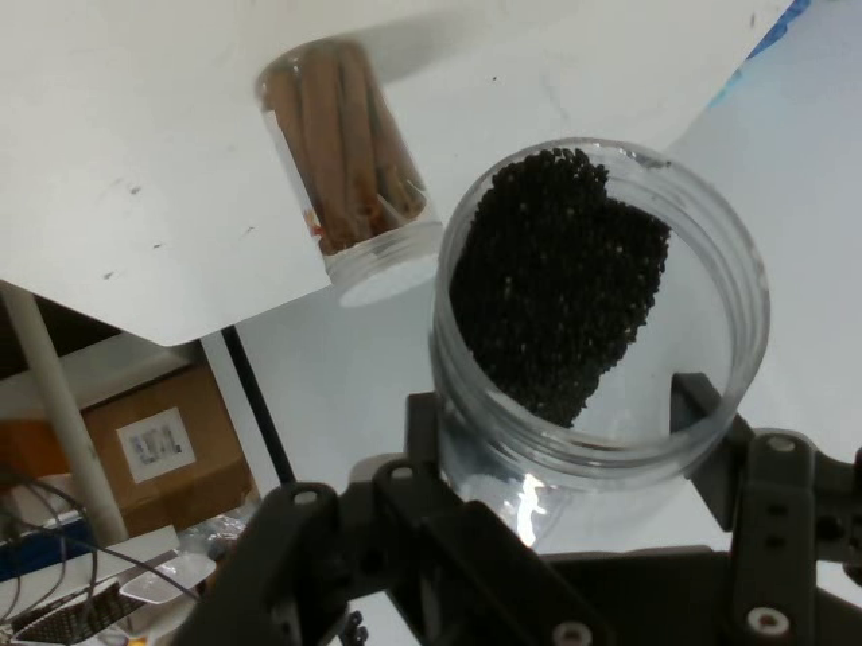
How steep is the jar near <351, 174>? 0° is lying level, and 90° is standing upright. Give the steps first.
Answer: Ends: lower <398, 293>; upper <301, 46>
Axis, upper to lower (right, down, forward): (0.36, 0.92, -0.17)
Up: (0.39, 0.91, -0.15)
Result: 88 degrees.
